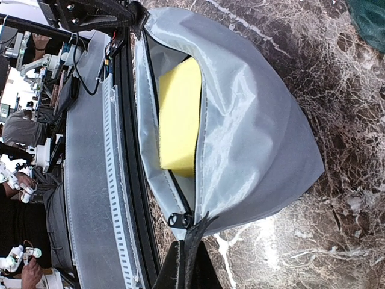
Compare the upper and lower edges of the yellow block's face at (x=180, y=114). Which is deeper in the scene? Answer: upper
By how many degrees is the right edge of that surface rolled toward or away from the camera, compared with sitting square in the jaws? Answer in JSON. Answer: {"direction": "toward", "degrees": 36}
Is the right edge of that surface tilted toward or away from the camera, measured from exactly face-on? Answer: toward
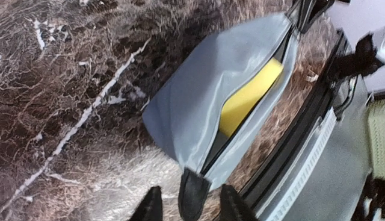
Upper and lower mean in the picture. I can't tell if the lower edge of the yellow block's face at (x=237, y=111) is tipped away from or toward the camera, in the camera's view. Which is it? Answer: toward
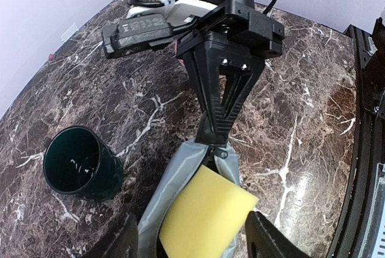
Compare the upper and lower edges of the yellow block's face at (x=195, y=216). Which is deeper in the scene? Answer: upper
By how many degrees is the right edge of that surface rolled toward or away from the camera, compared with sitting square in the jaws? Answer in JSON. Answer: {"direction": "toward", "degrees": 40}
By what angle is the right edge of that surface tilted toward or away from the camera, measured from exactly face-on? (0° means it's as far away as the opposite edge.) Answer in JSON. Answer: {"direction": "toward", "degrees": 41}
